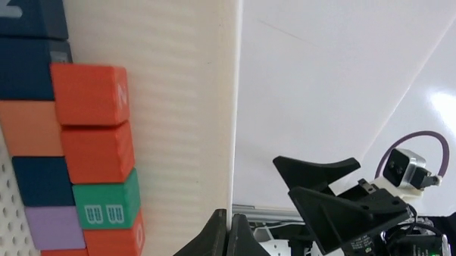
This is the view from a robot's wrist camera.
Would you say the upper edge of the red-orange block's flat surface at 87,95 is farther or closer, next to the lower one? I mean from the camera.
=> Closer
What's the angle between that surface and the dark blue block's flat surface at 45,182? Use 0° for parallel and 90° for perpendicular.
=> 11 degrees
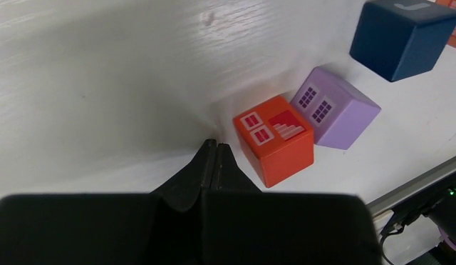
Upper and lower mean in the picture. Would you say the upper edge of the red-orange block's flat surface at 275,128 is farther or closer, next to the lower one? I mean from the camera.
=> Farther
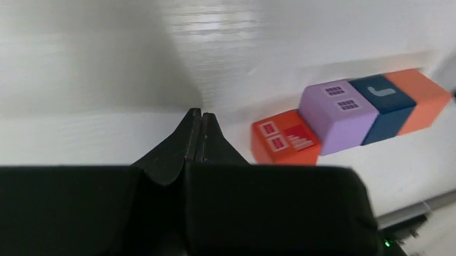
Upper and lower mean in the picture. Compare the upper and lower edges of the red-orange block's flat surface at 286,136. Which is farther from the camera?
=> Upper
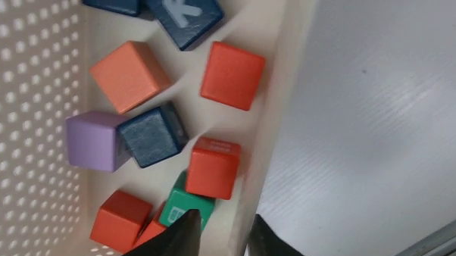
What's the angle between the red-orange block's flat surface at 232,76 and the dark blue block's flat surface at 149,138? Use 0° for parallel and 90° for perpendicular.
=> 7 degrees
